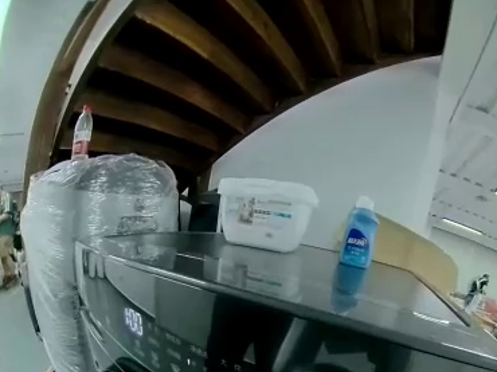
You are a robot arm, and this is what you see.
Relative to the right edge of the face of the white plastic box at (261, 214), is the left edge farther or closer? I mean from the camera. farther
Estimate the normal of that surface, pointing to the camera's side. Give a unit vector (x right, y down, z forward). (-0.48, -0.14, -0.86)
